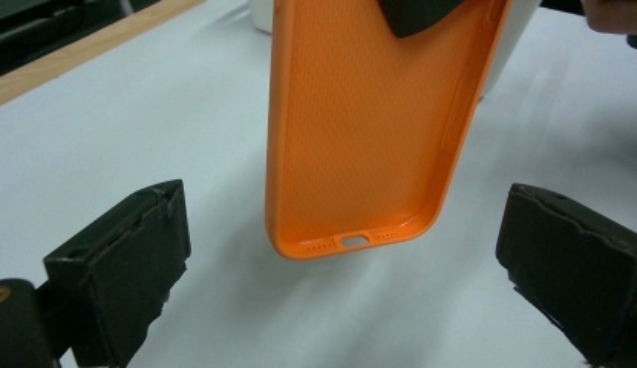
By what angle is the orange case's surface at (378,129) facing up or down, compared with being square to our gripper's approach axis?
13° down.
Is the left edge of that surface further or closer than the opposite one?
Closer.
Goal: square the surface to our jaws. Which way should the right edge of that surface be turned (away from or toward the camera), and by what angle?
Turn it 18° toward the camera.
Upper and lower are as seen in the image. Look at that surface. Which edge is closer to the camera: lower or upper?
Upper.
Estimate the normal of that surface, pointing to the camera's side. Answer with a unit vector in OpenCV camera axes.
[0.33, 0.48, -0.81]
